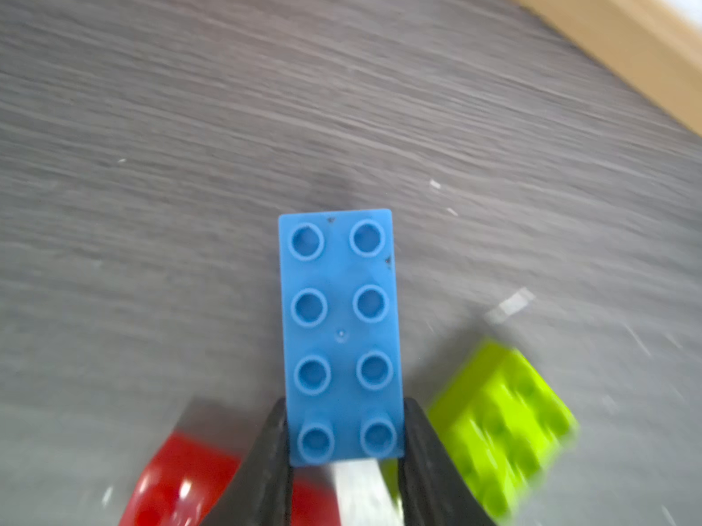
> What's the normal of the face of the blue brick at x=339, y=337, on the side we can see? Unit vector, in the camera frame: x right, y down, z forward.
[0.04, 0.00, -1.00]
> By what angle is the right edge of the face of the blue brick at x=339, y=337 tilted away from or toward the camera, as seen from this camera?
0 degrees
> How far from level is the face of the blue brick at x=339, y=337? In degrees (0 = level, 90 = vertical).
9 degrees
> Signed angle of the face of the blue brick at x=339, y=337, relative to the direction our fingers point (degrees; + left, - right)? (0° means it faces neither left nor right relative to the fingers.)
-1
